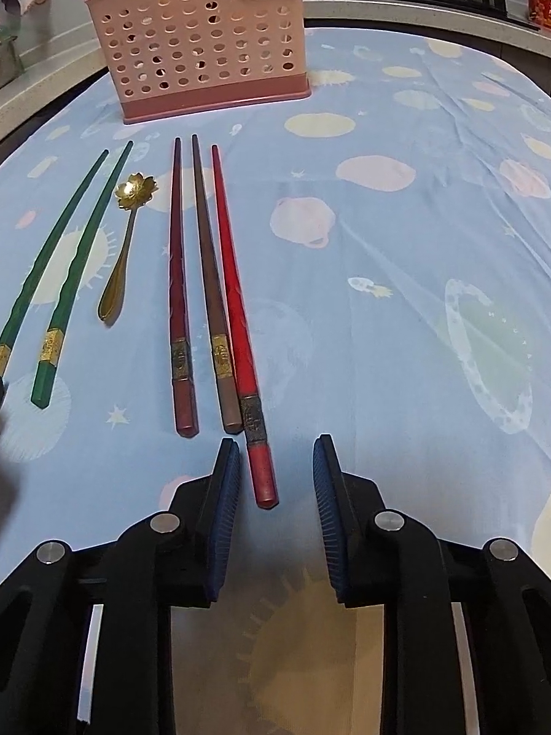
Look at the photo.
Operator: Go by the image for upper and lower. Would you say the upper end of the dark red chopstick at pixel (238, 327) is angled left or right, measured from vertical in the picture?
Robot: left
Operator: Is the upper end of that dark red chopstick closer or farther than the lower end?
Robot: farther
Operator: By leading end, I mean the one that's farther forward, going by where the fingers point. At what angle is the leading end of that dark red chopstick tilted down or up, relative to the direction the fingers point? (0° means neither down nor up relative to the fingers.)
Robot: 42 deg up
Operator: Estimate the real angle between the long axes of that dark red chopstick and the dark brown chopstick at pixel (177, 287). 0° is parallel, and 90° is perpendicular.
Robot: 1 deg
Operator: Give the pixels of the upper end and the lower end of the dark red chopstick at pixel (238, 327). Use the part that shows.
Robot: (214, 145) and (268, 509)
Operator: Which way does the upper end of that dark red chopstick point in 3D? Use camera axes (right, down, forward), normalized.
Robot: (-0.18, -0.84, 0.51)
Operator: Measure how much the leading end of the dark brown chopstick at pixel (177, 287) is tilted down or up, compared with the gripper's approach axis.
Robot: 42 deg up
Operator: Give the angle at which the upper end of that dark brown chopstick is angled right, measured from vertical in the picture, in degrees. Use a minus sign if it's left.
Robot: -2
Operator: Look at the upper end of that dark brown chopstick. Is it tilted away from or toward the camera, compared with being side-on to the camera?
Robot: away
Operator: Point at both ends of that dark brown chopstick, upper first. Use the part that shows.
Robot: (177, 137) and (187, 437)
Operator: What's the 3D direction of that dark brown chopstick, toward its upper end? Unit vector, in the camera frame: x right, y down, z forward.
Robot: (-0.19, -0.84, 0.51)
